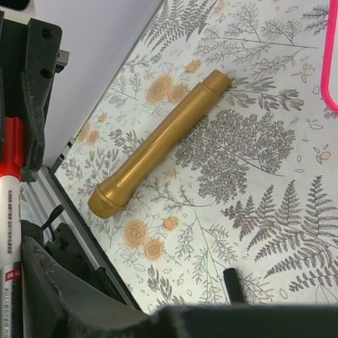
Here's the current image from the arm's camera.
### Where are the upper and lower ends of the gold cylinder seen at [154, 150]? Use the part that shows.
[225, 75] and [95, 213]

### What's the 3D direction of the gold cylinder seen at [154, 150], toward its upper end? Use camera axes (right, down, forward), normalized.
(0.67, -0.74, -0.13)

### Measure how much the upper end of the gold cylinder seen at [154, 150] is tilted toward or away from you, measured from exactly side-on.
7 degrees toward

